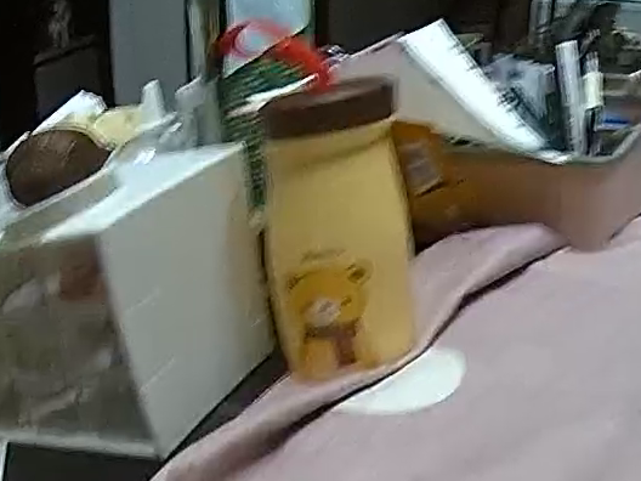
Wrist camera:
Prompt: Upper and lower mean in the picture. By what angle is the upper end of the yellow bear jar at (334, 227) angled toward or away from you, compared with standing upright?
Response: 5 deg away from me.

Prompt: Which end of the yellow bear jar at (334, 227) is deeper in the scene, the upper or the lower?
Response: The lower end.

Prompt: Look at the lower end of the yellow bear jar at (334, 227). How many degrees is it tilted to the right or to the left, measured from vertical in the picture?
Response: 6 deg to the right.

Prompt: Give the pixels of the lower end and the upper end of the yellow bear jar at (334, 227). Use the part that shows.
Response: (353, 374) and (324, 82)

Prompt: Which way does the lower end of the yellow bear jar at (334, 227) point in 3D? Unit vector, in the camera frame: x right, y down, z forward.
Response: x=0.17, y=0.96, z=0.24

